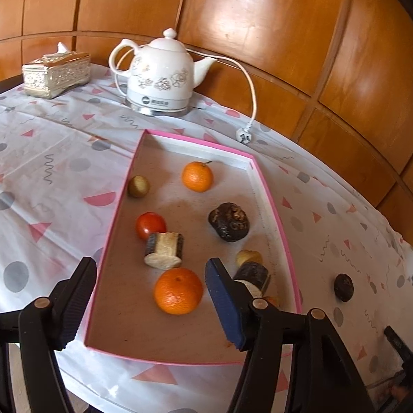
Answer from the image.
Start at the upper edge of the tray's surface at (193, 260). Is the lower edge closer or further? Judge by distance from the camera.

closer

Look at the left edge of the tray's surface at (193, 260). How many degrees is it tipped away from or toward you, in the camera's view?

21° toward me

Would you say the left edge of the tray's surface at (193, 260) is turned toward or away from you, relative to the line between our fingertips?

toward me

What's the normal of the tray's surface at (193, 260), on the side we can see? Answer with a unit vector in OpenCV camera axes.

(0.35, -0.66, -0.67)

